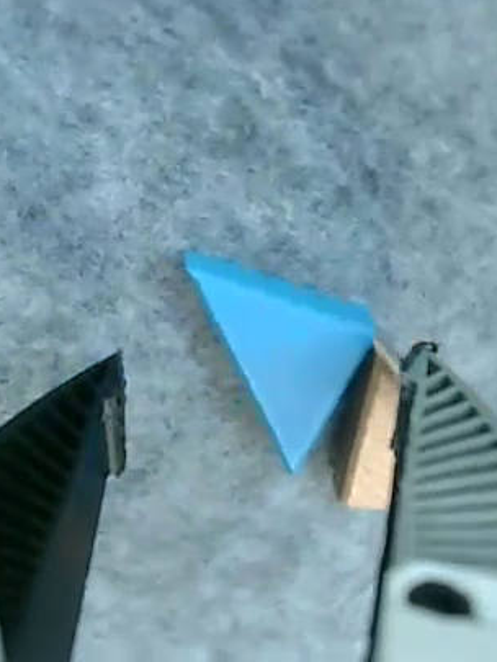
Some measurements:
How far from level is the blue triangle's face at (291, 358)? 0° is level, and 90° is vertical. 2 deg
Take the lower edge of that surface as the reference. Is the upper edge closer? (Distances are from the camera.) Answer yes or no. Yes
